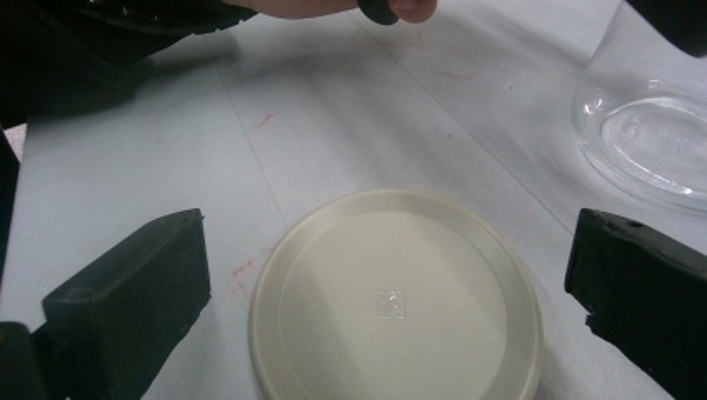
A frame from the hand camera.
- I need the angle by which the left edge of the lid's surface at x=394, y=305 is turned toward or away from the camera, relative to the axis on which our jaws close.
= Away by 5°.
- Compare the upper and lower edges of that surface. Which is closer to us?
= Lower.
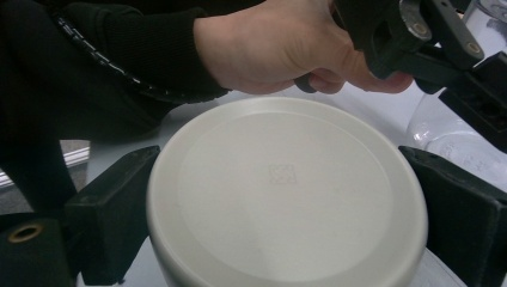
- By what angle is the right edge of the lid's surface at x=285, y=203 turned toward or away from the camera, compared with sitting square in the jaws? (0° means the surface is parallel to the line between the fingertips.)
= 0°.
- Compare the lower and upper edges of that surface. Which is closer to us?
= Lower.
